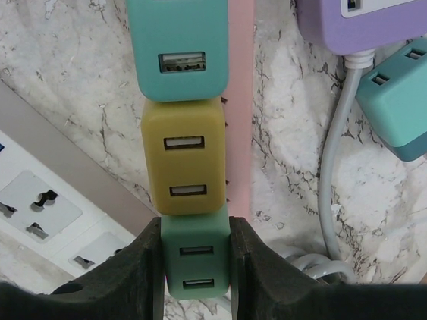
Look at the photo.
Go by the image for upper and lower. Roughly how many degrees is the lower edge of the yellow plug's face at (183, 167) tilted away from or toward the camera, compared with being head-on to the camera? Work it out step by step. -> Normal (right, down, forward): [0.08, 0.51, -0.86]
Result: 32° away from the camera
